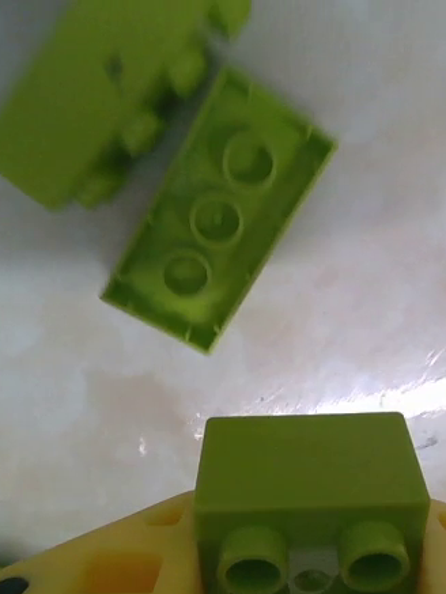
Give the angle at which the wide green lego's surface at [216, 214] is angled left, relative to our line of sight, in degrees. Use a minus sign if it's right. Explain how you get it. Normal (right, down, forward): (-0.08, 0.26, -0.96)
Result: 5
